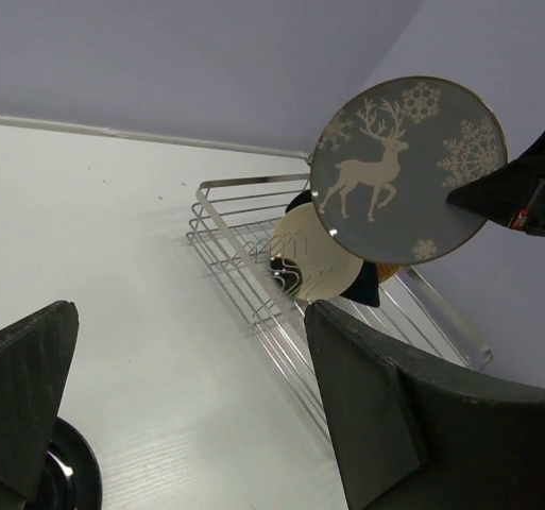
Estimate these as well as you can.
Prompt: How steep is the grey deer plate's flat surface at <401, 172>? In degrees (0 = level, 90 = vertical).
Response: 78°

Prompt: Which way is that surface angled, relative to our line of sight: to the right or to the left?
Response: left

